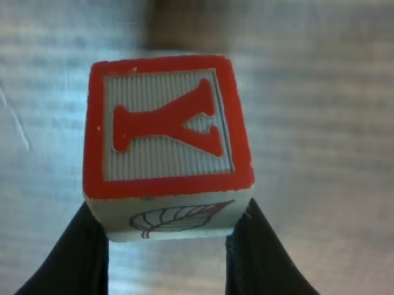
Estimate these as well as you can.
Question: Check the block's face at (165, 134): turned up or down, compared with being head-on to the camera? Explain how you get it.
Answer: Normal (right, down, forward): x=0.07, y=-0.39, z=-0.92
Result: up

